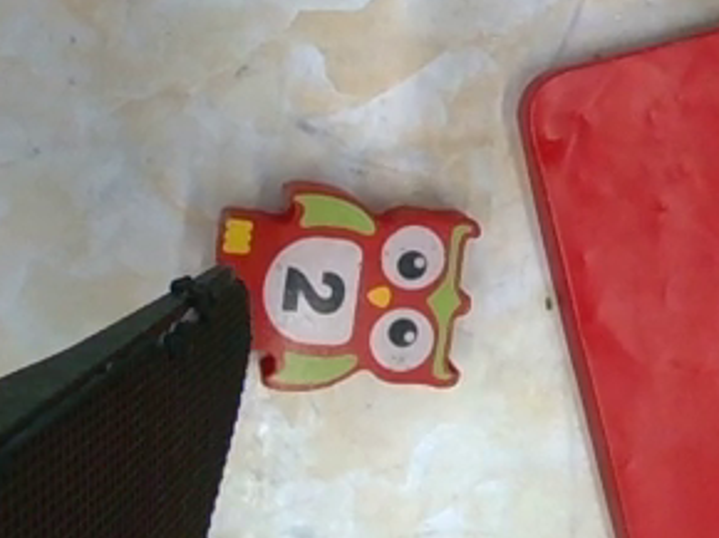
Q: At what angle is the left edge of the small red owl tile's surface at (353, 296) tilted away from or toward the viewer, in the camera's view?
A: 7° toward
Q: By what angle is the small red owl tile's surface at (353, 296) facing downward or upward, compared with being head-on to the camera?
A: 12° down
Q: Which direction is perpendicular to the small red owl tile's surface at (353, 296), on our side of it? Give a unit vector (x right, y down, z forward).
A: [0.12, 0.19, -0.97]
